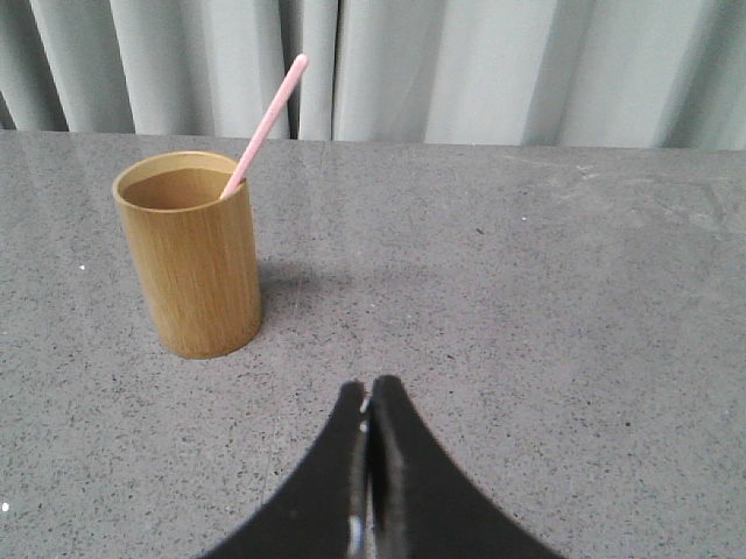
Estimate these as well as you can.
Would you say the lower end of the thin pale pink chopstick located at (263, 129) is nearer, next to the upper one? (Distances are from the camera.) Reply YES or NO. NO
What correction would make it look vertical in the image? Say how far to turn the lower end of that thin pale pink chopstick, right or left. Turn it 30° right.
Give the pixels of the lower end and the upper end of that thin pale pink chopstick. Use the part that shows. (223, 200) and (305, 55)
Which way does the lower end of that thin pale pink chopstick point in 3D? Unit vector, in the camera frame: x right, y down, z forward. (-0.55, 0.67, 0.50)
